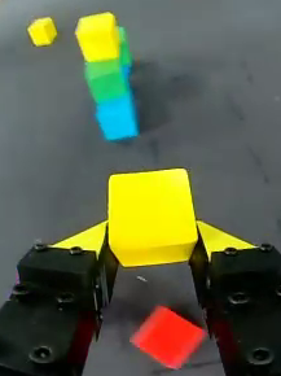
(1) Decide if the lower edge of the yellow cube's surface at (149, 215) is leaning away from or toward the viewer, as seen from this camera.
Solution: toward the viewer
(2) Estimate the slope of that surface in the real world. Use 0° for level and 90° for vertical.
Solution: 8°
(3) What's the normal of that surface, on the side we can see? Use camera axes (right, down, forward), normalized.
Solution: [-0.05, -0.43, -0.90]
